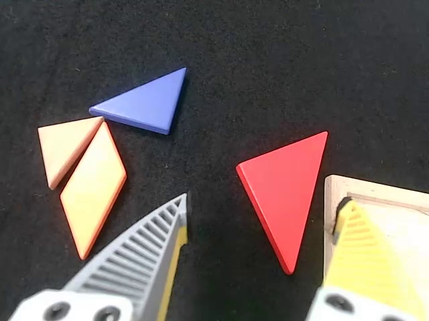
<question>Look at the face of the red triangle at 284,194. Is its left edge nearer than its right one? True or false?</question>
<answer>True.</answer>
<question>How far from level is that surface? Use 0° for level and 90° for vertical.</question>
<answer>2°.</answer>
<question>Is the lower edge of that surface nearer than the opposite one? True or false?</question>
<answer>True.</answer>
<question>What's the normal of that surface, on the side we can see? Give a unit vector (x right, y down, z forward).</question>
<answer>[0.18, -0.34, -0.92]</answer>
